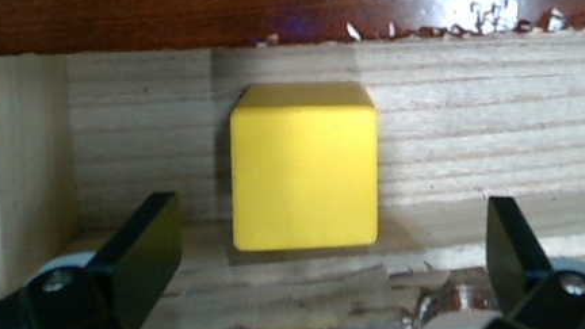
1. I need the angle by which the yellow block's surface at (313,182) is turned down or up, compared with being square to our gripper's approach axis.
6 deg up
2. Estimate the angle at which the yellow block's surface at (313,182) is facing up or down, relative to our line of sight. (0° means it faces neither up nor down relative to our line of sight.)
18 deg down
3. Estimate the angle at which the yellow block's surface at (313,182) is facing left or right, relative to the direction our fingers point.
8 deg right
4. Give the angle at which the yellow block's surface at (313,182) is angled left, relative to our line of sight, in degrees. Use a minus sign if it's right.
-2
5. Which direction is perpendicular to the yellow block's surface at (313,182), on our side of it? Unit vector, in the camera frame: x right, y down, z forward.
x=-0.01, y=0.28, z=-0.96
